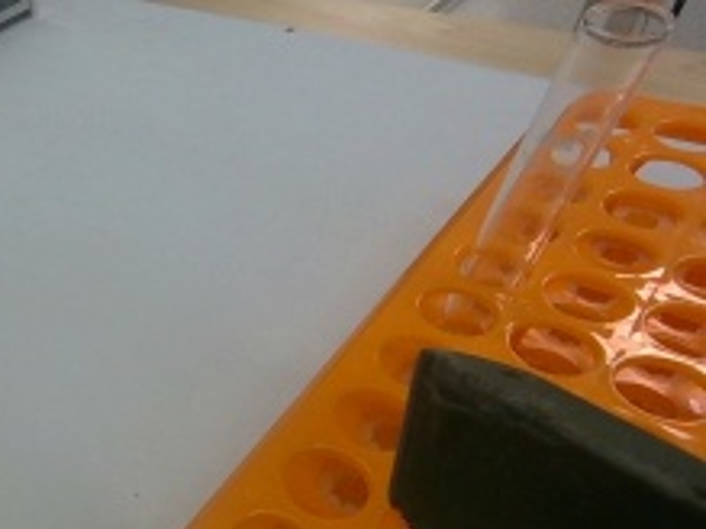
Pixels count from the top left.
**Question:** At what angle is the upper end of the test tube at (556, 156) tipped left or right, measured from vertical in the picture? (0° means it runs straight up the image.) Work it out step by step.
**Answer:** Ends: upper (644, 0); lower (486, 284)
Result: right by 29°

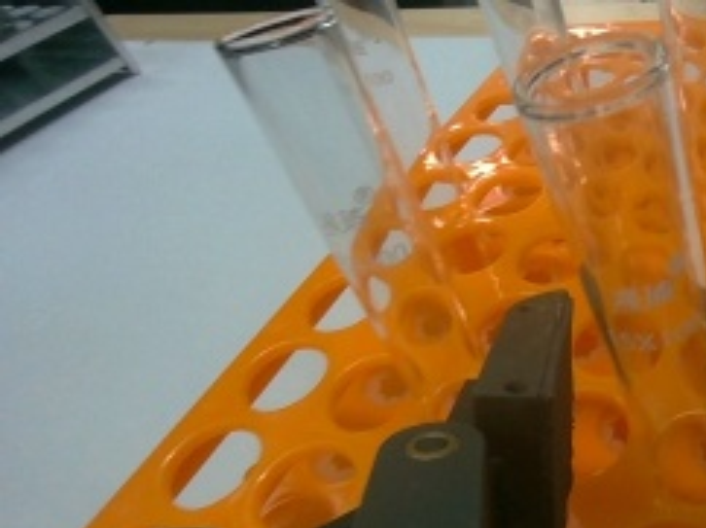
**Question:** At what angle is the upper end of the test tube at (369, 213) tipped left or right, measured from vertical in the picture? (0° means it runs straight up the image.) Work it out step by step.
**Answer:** Ends: upper (273, 19); lower (449, 376)
Result: left by 26°

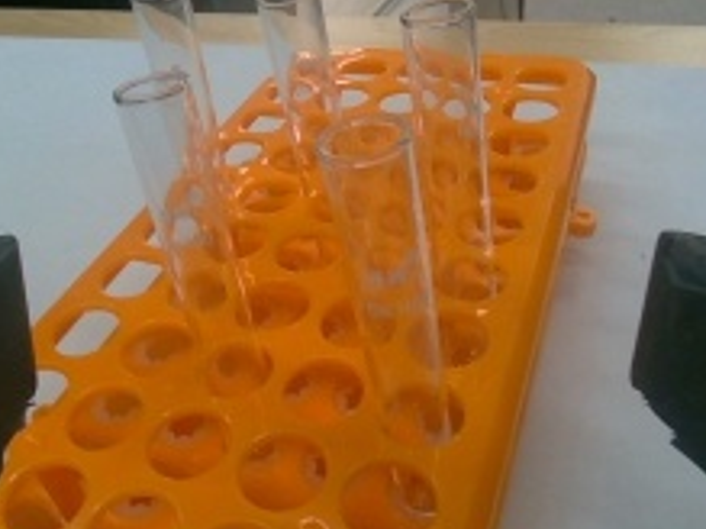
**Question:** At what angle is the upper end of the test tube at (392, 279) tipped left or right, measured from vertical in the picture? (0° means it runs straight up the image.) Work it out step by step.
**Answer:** Ends: upper (360, 115); lower (424, 445)
Result: left by 11°

